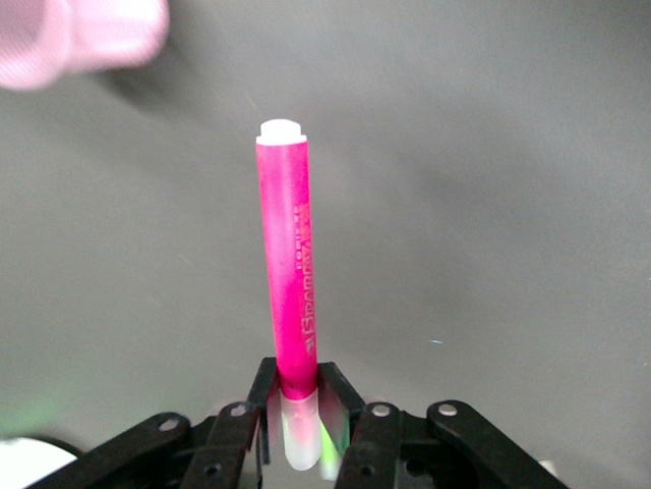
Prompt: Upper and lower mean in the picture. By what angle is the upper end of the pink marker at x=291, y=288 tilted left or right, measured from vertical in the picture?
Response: left by 4°

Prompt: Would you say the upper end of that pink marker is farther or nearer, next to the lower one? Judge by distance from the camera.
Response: nearer

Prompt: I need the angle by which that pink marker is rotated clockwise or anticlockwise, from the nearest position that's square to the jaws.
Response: 0°

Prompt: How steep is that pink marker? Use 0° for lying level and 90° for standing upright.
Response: 4°

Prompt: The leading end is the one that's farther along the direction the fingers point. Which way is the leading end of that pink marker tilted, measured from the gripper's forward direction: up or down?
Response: down

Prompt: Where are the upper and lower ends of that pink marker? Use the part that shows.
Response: x=280, y=119 and x=304, y=469

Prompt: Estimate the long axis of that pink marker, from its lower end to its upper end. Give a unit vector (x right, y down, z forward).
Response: x=-0.02, y=-0.91, z=-0.41

